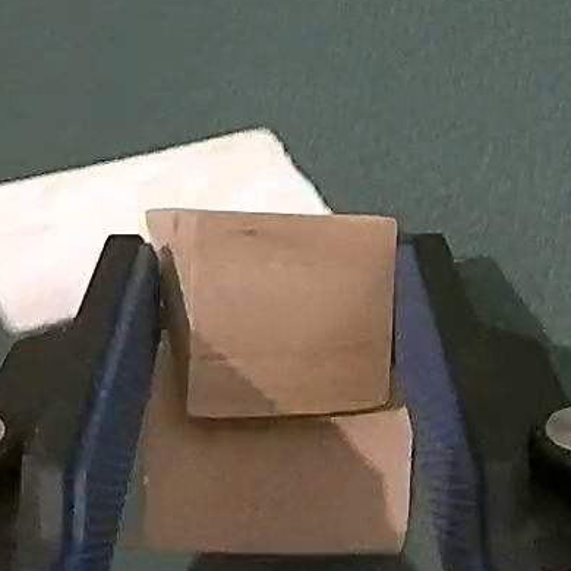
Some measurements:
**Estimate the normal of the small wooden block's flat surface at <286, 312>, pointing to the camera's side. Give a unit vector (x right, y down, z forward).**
[0.19, 0.06, -0.98]

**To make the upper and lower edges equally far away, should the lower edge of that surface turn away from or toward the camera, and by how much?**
turn it toward the camera by 5°

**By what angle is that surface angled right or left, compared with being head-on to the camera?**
right by 11°

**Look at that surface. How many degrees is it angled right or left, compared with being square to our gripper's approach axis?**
right by 12°

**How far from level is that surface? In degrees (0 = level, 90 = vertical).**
44°

